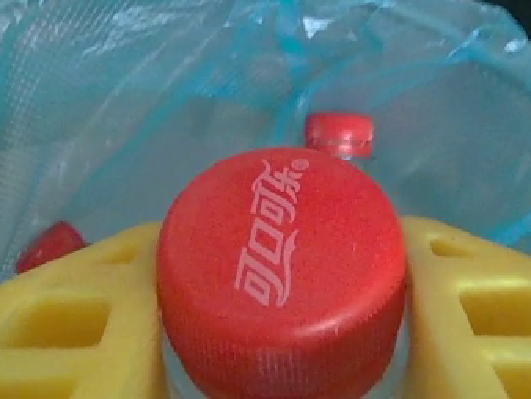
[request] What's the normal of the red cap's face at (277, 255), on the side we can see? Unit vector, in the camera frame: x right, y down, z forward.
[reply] (0.00, -0.68, -0.74)
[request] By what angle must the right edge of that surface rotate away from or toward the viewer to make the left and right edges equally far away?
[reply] Turn it toward the viewer by 1°.
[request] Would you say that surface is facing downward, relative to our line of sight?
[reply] No.
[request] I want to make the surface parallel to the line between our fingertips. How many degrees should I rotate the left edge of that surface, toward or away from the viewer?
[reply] Turn it away from the viewer by 1°.
